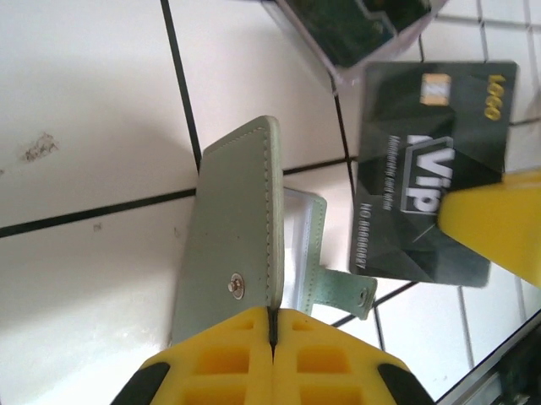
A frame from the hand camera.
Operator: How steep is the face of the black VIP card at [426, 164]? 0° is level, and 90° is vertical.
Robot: 43°.
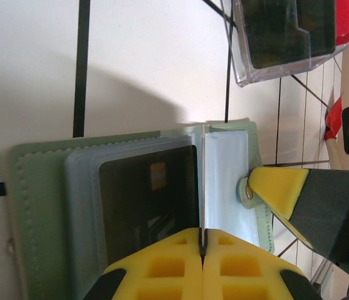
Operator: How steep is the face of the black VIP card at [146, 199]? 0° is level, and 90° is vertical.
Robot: 2°.
